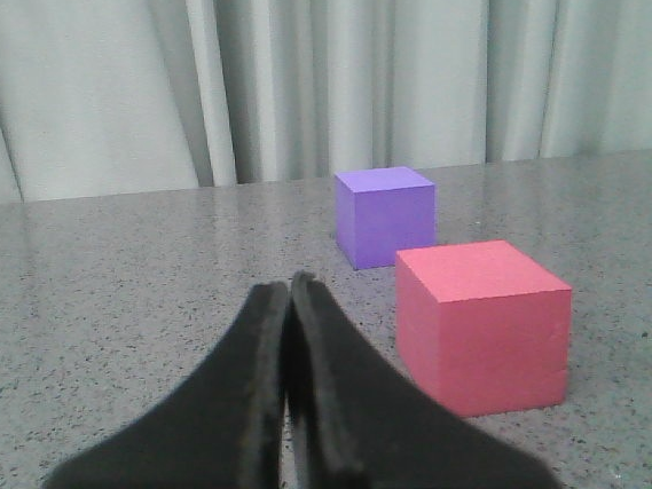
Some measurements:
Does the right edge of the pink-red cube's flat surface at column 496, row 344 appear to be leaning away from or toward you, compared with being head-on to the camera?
Away from me
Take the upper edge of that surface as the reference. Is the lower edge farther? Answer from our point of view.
Yes
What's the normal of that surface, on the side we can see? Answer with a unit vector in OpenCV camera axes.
[0.17, 0.36, -0.92]
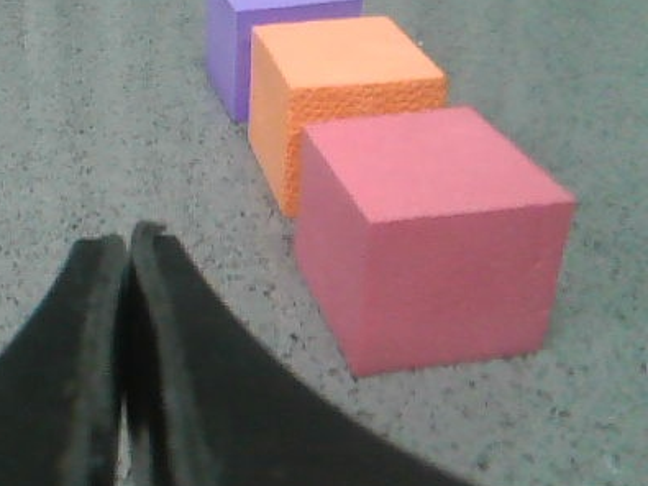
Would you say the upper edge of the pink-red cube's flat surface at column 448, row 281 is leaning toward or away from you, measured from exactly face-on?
Toward me
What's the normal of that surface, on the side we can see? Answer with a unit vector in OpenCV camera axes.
[0.30, 0.59, -0.75]
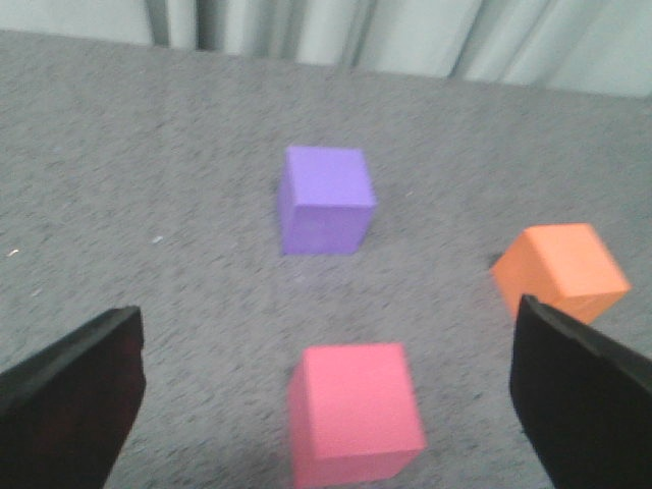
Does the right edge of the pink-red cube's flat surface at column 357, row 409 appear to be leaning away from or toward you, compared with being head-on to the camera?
Away from me
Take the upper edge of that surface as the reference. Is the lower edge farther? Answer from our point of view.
No
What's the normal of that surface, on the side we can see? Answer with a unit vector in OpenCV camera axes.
[0.18, -0.59, -0.79]
